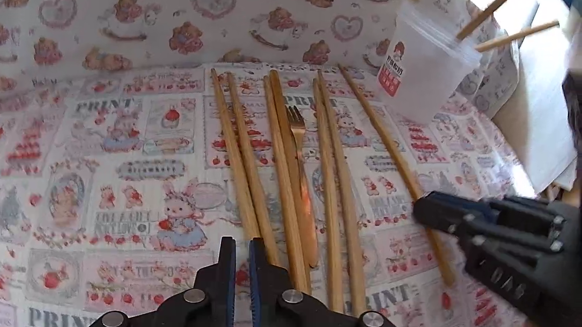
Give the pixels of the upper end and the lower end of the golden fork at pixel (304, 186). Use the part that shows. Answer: (293, 105) and (309, 267)
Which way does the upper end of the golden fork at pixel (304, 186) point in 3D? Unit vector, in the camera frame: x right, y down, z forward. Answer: x=-0.07, y=-0.83, z=0.55
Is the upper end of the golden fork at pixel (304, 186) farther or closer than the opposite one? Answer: farther
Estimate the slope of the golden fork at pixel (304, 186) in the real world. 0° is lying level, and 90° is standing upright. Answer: 3°
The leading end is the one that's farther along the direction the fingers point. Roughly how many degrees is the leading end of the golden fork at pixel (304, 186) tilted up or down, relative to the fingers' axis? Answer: 44° up
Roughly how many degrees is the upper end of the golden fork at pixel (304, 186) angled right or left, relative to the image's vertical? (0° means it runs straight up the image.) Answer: 6° left
